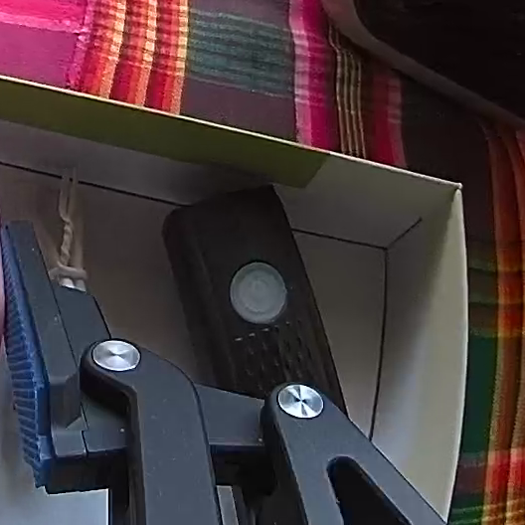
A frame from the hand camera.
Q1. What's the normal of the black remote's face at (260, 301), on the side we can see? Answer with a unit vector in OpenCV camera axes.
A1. (0.34, -0.34, -0.88)

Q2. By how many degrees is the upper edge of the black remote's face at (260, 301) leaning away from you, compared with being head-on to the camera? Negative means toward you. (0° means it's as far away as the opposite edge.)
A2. 17

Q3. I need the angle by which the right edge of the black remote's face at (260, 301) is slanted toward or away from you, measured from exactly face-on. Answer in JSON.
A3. {"direction": "away", "degrees": 21}

